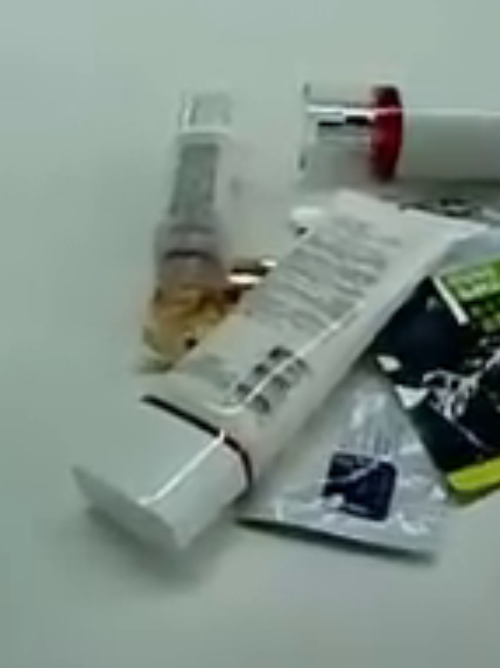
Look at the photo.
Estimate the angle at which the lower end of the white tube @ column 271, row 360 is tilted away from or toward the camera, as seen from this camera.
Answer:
Toward the camera by 41°.
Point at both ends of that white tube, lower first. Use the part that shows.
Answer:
column 117, row 525 and column 416, row 184
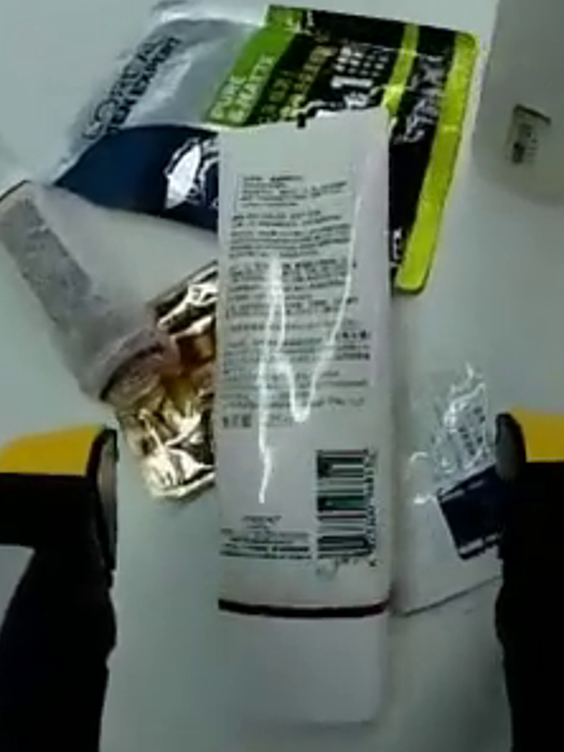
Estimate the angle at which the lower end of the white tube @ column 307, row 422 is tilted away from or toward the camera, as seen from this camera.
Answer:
Toward the camera by 17°.
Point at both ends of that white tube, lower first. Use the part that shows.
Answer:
column 305, row 723 and column 306, row 110
